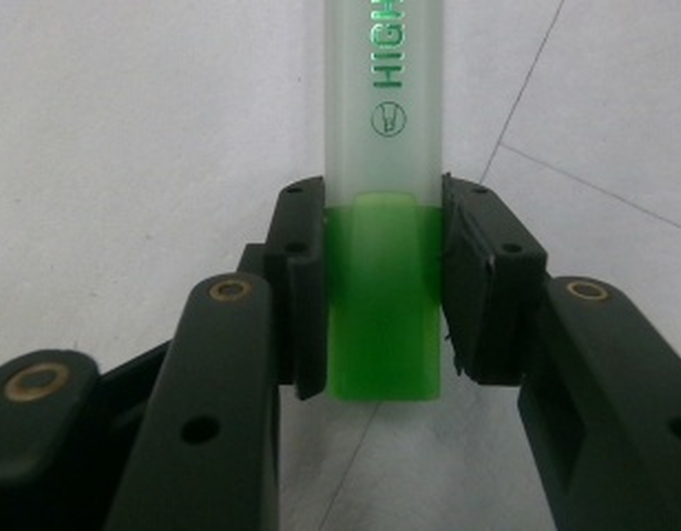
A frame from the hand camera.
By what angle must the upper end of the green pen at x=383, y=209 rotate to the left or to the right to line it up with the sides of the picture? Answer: 0°
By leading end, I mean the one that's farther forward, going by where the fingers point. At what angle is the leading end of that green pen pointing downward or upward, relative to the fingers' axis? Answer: 74° upward
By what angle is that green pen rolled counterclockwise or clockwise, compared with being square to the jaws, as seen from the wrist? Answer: 0°
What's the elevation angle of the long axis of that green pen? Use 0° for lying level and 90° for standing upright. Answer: 2°
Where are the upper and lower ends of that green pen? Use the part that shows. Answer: x=385, y=0 and x=382, y=400
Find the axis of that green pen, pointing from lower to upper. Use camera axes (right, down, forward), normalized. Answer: x=0.01, y=-1.00, z=-0.02
